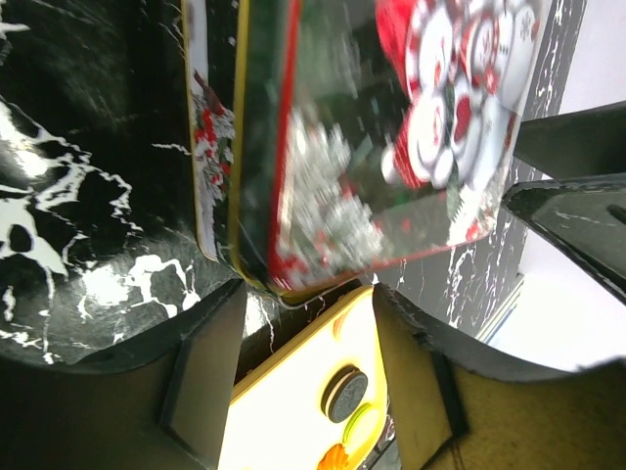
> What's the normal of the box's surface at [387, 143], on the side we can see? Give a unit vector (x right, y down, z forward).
(0.64, 0.30, -0.71)
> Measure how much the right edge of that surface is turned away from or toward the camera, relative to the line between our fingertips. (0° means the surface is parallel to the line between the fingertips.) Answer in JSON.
{"direction": "away", "degrees": 40}
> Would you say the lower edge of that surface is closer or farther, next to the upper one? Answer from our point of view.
farther
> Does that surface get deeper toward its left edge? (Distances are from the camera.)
nope
